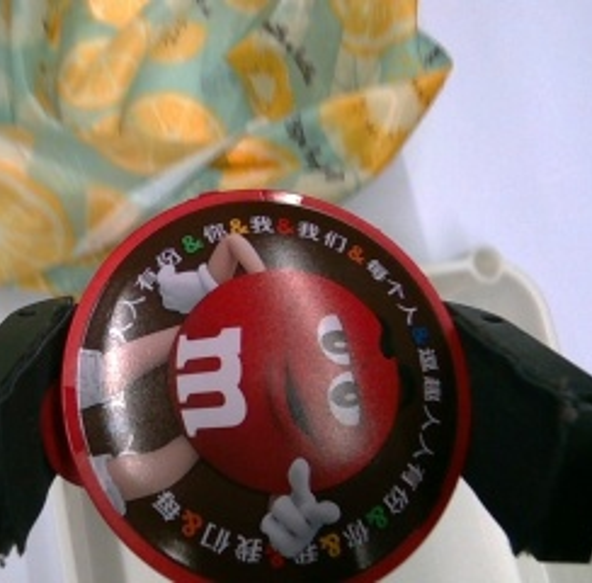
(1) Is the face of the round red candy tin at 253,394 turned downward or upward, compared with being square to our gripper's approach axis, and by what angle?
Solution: upward by 27 deg
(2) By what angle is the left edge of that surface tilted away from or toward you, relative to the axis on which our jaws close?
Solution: toward me by 2 deg
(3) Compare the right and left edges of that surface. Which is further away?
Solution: the right edge
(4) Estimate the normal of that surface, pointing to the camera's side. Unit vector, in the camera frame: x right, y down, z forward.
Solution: (0.23, -0.15, -0.96)
